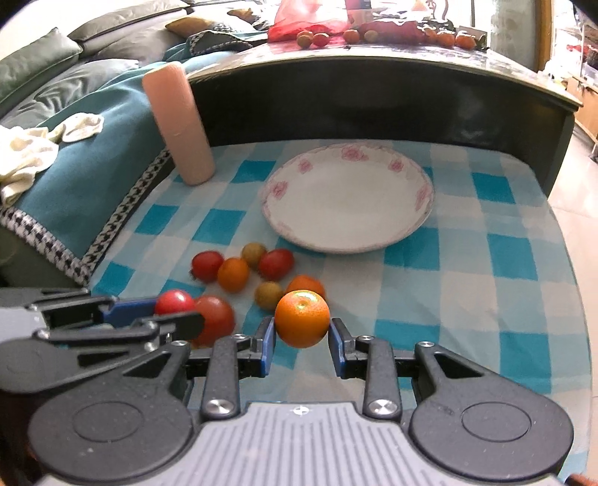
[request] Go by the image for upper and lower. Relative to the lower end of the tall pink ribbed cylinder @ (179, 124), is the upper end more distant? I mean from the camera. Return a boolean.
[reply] false
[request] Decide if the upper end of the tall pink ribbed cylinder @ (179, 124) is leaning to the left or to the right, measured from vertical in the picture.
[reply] left
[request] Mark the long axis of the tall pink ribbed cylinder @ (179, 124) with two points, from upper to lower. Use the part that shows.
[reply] (160, 66) and (202, 182)
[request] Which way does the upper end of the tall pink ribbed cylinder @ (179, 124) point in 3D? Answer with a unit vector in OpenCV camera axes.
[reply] (-0.11, -0.66, -0.74)
